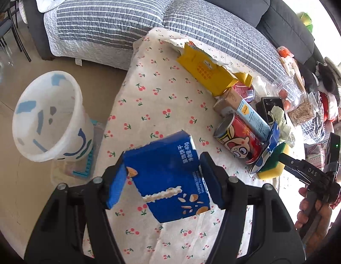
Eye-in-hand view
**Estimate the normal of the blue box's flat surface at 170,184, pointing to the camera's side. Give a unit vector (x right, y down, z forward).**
[0.03, 0.12, -0.99]

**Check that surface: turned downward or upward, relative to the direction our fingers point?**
Up

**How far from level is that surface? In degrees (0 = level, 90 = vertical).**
29 degrees

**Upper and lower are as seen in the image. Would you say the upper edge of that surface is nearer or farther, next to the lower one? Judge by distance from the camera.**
Nearer

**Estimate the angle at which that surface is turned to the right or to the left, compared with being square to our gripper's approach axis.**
Left by 2 degrees

